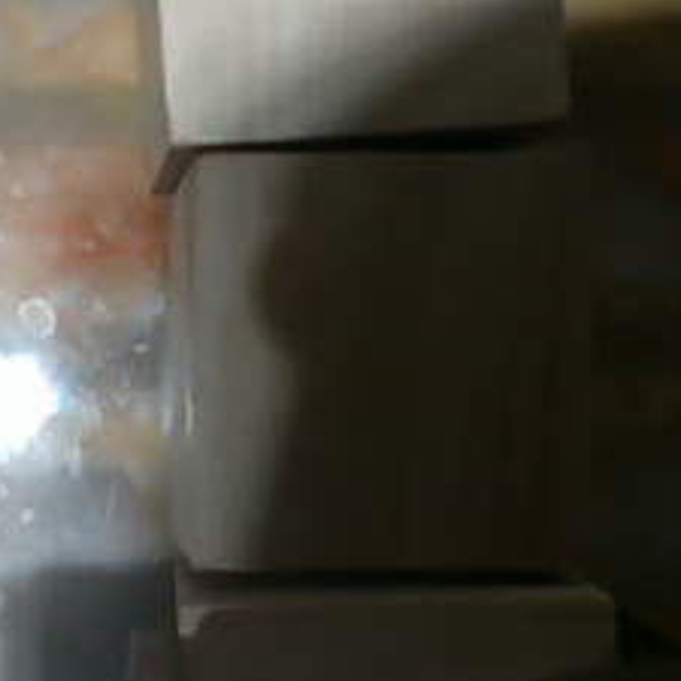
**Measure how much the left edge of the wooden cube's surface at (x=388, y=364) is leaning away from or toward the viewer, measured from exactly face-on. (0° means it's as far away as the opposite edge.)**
11 degrees toward

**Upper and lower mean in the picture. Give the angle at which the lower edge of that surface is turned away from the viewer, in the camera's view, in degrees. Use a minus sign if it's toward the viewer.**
0

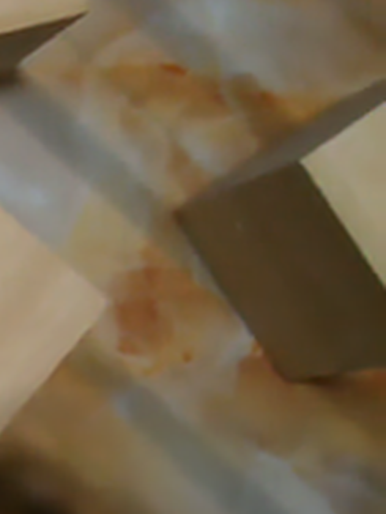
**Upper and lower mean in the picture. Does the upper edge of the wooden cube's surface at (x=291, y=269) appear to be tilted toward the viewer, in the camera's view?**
yes

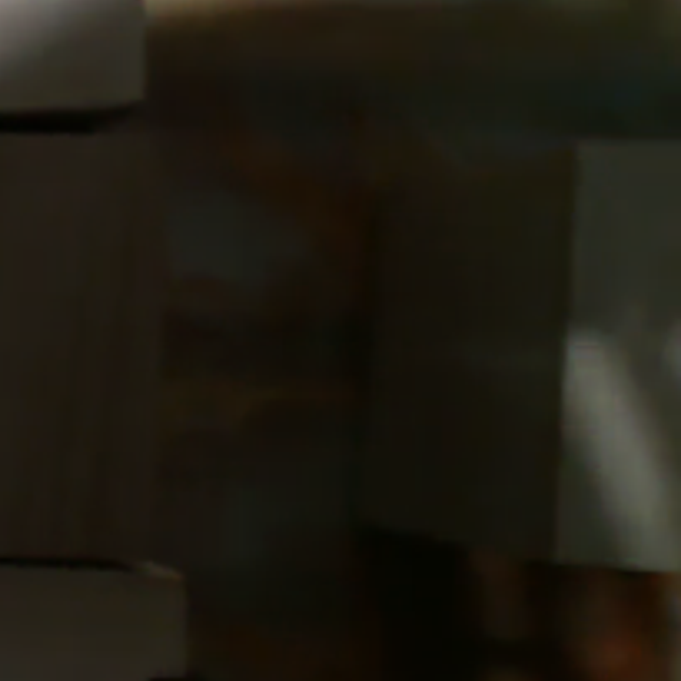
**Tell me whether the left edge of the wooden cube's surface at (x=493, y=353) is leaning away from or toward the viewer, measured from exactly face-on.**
away

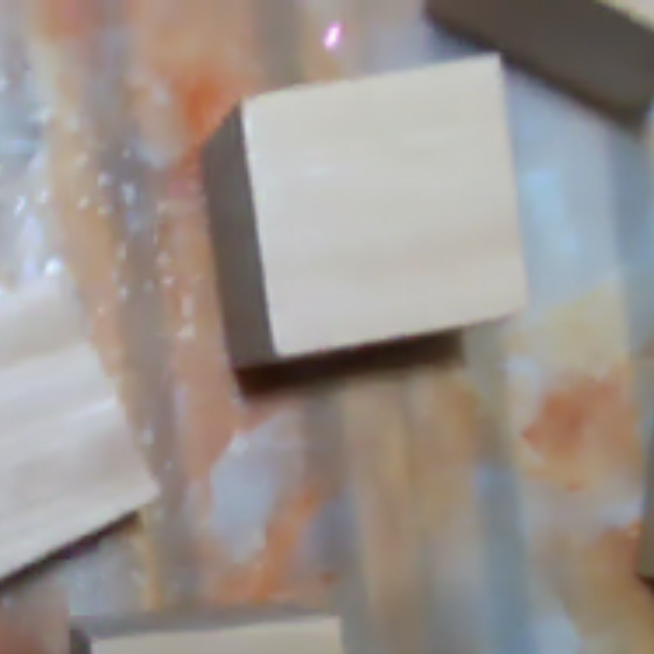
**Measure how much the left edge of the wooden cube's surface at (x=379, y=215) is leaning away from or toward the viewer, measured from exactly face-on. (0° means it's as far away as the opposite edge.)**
15 degrees toward

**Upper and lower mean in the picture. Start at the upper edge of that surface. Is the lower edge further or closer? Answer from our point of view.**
closer

